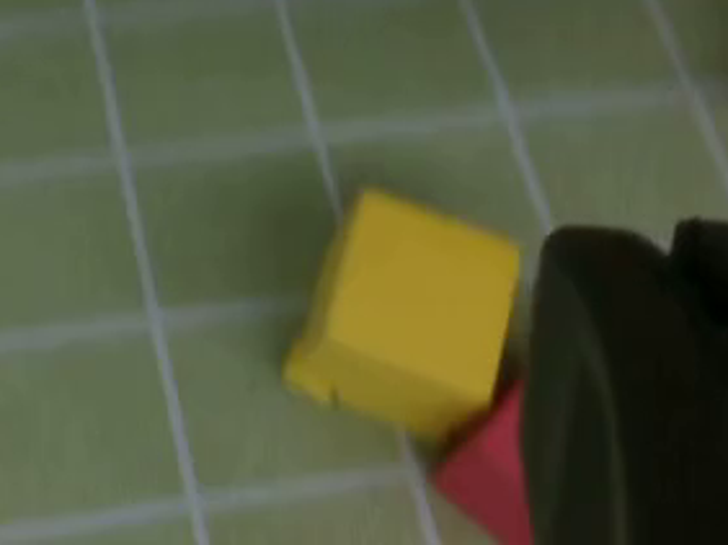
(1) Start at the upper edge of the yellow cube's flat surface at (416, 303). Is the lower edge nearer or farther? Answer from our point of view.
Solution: Nearer.
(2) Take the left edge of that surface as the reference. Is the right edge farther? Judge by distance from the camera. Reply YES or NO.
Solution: YES
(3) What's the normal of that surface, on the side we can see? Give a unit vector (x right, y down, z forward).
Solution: (0.21, -0.36, -0.91)
